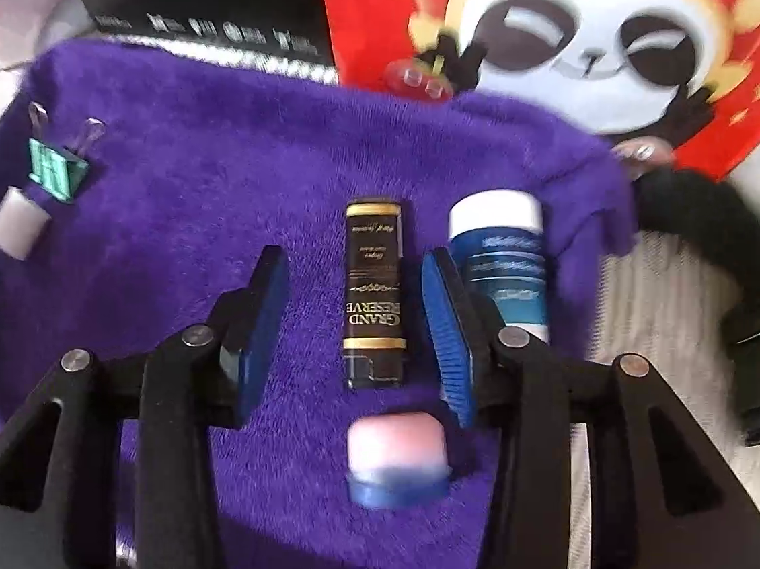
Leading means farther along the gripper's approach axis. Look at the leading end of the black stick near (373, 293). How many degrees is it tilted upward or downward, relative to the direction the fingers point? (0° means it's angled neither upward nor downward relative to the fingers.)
42 degrees up

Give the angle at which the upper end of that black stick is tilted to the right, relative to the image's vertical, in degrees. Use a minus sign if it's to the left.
-1

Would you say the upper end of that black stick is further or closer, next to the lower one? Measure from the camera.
further

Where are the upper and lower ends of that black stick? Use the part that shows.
(371, 197) and (374, 389)

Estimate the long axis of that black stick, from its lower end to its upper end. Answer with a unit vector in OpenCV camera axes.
(-0.02, -0.97, 0.25)

